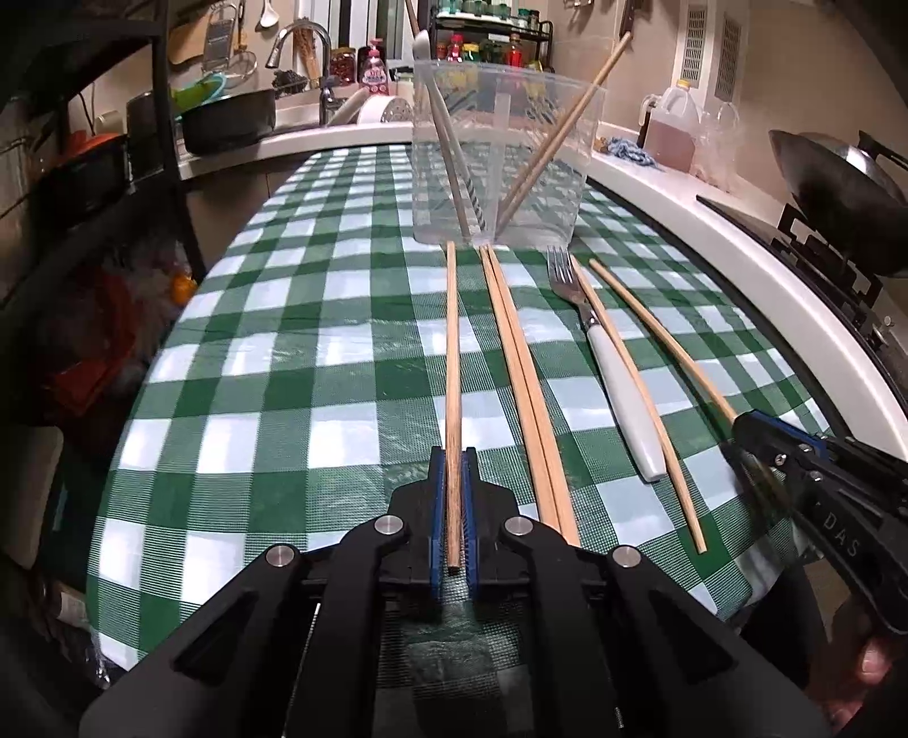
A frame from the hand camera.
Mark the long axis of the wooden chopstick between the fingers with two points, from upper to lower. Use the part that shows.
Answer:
column 451, row 240 and column 455, row 569
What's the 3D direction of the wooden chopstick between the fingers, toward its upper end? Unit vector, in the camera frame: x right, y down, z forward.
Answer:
[-0.01, -0.67, 0.74]
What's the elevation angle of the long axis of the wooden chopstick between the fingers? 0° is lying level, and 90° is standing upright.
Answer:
4 degrees
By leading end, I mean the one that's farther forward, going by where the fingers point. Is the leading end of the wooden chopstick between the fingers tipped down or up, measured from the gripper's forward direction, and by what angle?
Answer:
Up by 27 degrees
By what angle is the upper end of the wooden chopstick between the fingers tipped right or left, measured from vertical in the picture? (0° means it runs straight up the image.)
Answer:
Left by 1 degree
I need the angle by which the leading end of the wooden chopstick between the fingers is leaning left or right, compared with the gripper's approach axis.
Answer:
0 degrees
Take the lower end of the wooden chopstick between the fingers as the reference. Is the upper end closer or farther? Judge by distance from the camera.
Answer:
Farther
